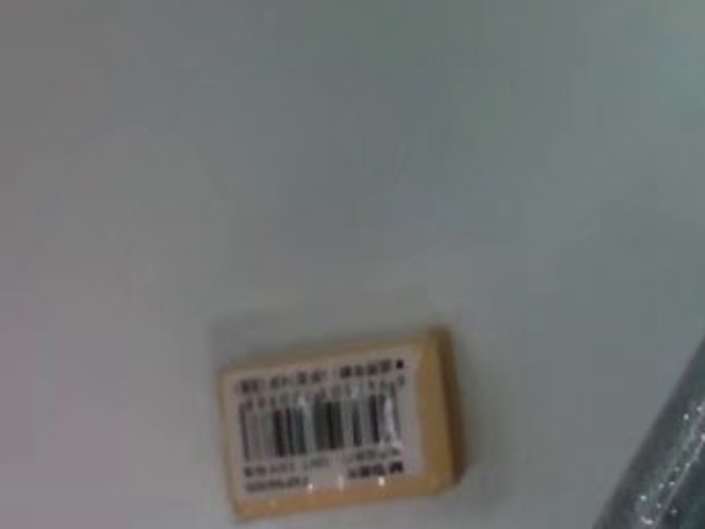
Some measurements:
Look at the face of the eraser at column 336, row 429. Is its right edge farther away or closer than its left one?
closer

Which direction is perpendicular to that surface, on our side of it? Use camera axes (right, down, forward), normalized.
x=-0.26, y=0.00, z=-0.97

